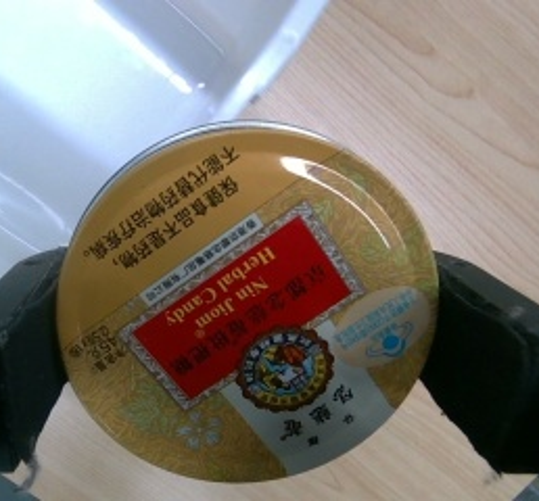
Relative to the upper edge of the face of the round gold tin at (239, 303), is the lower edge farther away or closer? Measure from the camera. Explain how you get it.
Normal (right, down, forward): x=0.18, y=0.23, z=-0.96
Result: farther away
